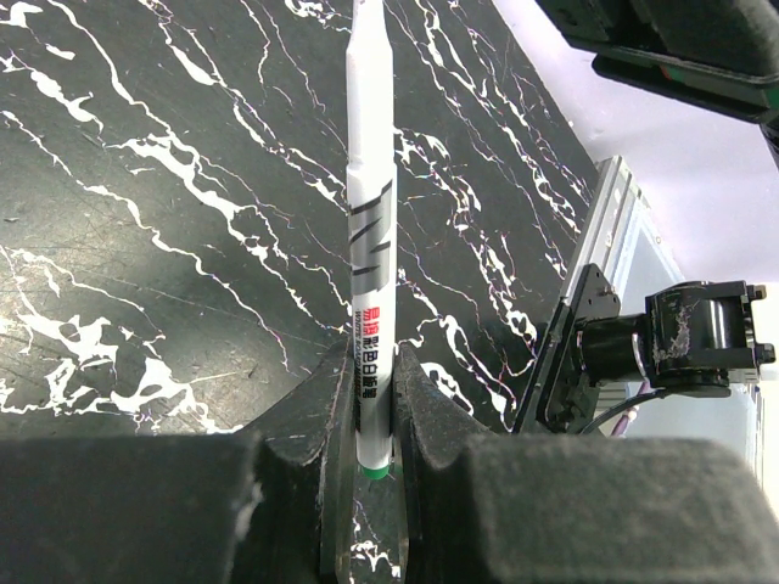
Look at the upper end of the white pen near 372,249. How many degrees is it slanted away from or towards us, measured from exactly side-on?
towards us by 36°
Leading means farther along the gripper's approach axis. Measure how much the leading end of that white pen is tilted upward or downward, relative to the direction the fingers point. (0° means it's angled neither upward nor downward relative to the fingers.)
upward by 74°
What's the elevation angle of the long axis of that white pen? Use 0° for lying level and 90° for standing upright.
34°
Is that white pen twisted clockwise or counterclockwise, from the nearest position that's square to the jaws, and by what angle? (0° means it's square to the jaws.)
0°
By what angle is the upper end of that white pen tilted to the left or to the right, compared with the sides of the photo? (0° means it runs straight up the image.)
to the left by 1°
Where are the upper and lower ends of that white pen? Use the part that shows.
367,0 and 376,478
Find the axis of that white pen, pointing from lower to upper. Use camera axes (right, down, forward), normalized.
x=0.00, y=-0.84, z=-0.55
